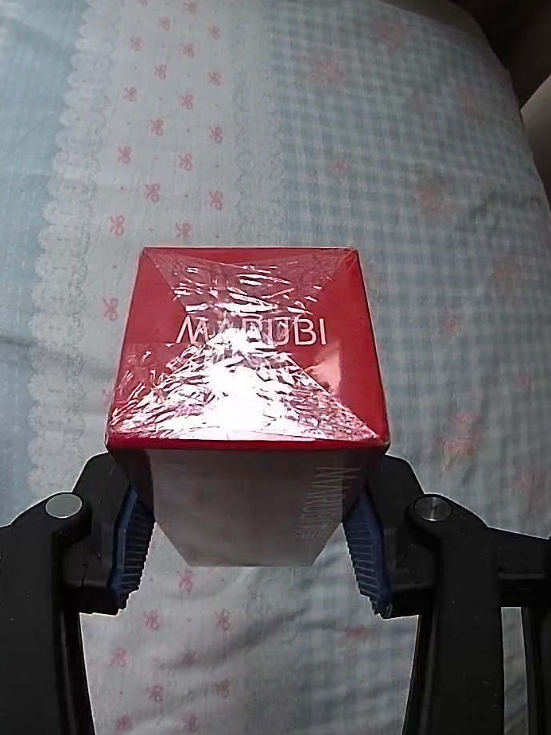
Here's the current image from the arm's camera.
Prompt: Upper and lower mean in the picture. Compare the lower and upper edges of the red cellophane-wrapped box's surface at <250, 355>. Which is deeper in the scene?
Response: the upper edge

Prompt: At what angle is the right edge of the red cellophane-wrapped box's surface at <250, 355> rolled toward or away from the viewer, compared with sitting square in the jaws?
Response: 2° toward the viewer

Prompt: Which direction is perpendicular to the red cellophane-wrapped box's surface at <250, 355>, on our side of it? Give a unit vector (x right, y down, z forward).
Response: (0.03, -0.48, -0.88)

